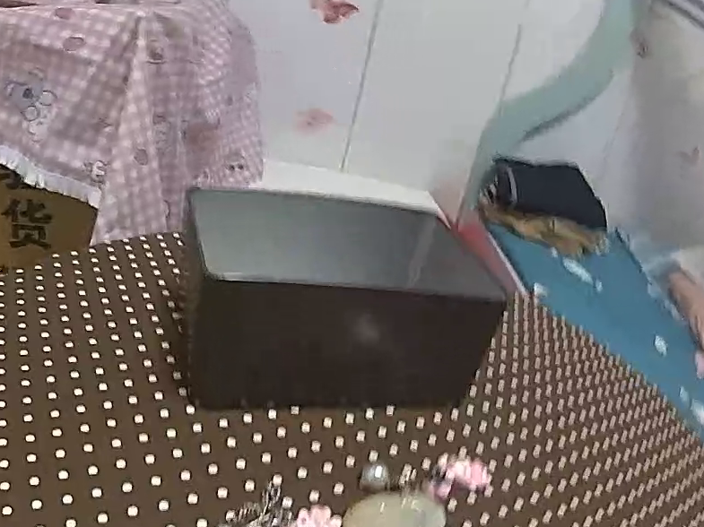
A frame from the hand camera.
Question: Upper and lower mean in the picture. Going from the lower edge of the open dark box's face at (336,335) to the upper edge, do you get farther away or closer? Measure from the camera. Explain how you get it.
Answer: Normal (right, down, forward): (0.30, 0.50, -0.82)
Result: Closer

